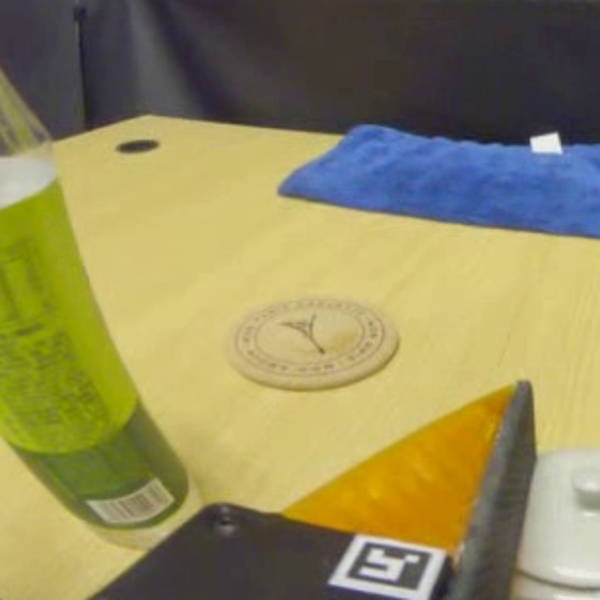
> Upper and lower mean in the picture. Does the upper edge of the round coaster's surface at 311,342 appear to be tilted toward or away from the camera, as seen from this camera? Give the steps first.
Normal (right, down, forward): x=-0.13, y=-0.87, z=-0.47
Result: Away from the camera.
